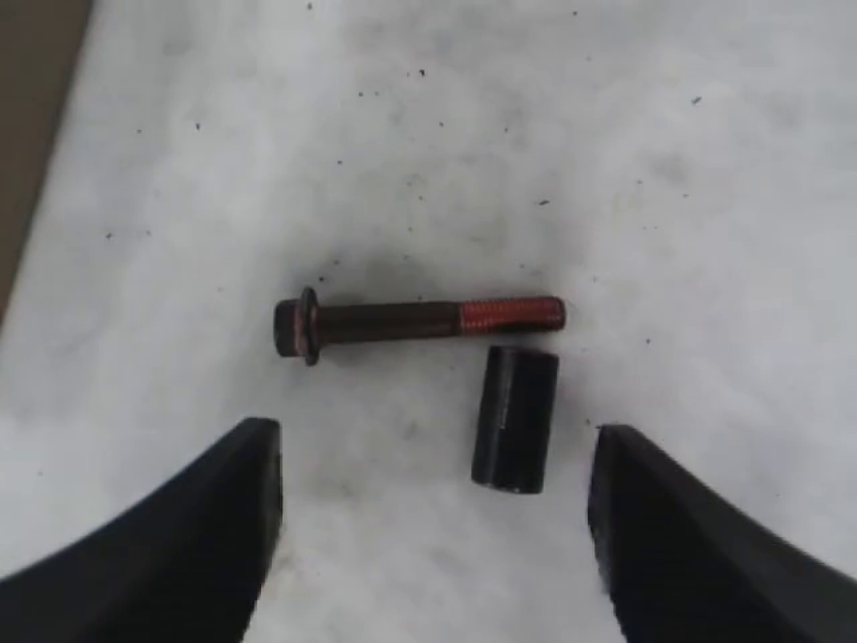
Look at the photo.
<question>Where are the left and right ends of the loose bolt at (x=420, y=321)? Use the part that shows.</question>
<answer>(x=274, y=331) and (x=565, y=312)</answer>
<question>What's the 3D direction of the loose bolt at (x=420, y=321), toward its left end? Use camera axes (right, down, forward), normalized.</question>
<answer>[-1.00, 0.06, 0.00]</answer>
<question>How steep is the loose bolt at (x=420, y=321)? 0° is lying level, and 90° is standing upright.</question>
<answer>3°</answer>
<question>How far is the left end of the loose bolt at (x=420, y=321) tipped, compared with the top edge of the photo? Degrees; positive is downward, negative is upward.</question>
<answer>4</answer>
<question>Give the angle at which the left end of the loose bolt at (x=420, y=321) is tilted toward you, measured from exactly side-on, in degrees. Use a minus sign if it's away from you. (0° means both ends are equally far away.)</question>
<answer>-1</answer>
